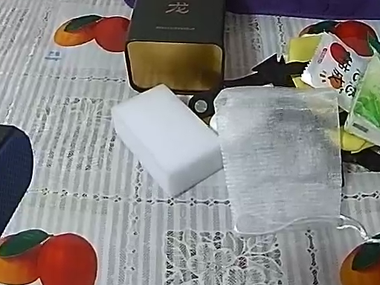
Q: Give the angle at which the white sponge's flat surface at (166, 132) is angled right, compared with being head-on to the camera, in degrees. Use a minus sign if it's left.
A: -7
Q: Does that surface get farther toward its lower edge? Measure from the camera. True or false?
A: False
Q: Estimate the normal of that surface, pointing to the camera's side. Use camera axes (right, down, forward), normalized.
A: [-0.06, -0.60, -0.80]
